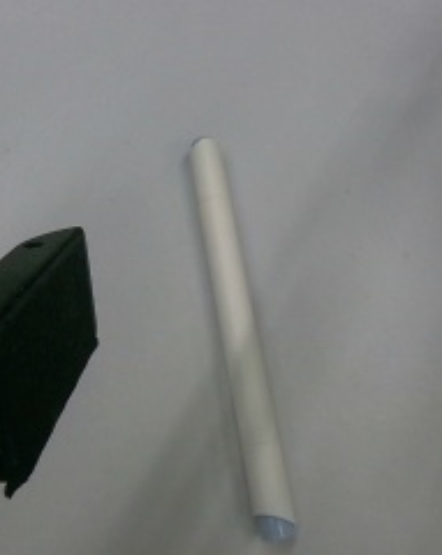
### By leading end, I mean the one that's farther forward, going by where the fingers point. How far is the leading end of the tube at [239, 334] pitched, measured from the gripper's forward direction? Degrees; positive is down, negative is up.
-53

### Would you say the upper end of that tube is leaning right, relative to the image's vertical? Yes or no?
No

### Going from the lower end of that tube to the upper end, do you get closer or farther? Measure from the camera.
Farther

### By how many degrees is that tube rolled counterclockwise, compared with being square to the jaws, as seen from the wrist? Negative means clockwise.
13

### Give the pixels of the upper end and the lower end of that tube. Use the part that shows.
[202, 139] and [278, 546]

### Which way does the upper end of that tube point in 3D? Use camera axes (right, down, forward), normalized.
x=-0.17, y=-0.93, z=0.34

